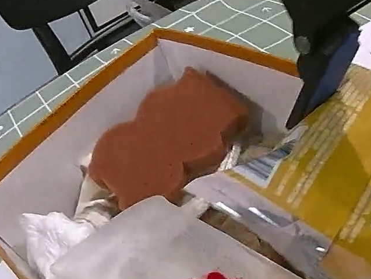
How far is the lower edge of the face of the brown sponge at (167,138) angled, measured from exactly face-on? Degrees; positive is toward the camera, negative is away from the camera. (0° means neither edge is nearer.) 27
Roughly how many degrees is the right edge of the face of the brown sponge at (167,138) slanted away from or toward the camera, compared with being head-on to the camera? 14° toward the camera
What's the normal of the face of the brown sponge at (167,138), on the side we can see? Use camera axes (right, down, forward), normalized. (-0.18, -0.44, -0.88)
